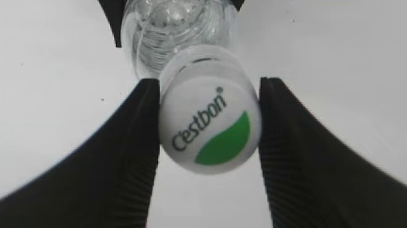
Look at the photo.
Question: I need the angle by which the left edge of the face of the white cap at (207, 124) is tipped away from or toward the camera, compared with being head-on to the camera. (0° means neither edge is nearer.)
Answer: 1° away from the camera.

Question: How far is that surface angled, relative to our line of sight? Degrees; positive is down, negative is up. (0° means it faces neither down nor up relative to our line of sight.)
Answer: 20

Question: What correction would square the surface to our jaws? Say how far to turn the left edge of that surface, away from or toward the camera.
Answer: Turn it 2° toward the camera.

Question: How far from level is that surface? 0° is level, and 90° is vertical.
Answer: 15°.

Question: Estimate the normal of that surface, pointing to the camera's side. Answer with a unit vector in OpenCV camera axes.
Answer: (-0.03, 0.32, -0.95)

